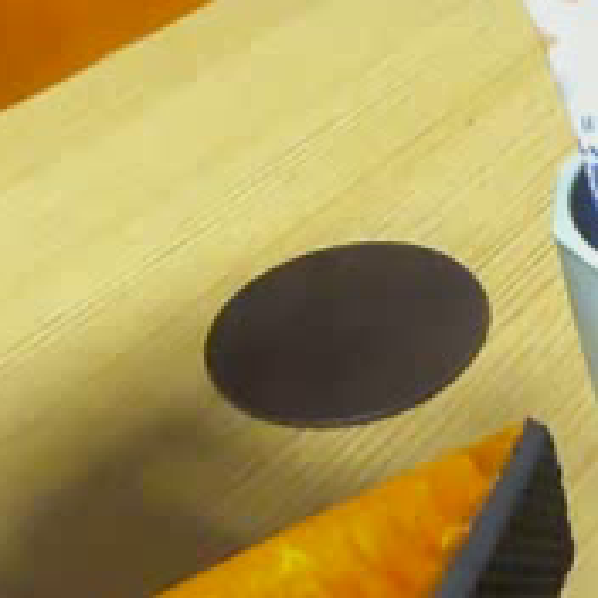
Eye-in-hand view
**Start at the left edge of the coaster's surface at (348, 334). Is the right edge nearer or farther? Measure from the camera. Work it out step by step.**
Normal (right, down, forward): x=-0.32, y=-0.72, z=-0.62
Result: nearer

